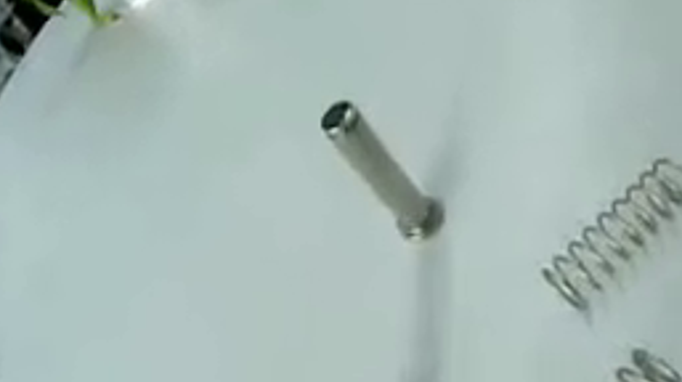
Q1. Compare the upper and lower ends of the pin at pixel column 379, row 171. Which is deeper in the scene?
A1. lower

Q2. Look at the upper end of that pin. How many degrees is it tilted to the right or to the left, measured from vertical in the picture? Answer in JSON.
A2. {"direction": "left", "degrees": 39}

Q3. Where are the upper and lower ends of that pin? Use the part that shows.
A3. column 329, row 107 and column 431, row 234

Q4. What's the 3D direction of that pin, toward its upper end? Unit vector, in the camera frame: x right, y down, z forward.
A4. [-0.52, -0.53, -0.67]

